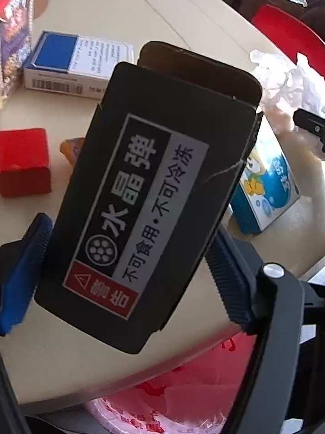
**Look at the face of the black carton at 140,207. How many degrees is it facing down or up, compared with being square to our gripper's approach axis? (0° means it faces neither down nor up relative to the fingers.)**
20° up

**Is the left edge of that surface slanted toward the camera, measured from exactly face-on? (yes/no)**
No

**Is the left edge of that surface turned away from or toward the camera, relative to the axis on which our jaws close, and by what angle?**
18° away

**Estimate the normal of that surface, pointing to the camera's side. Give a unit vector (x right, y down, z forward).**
x=-0.17, y=0.15, z=-0.97

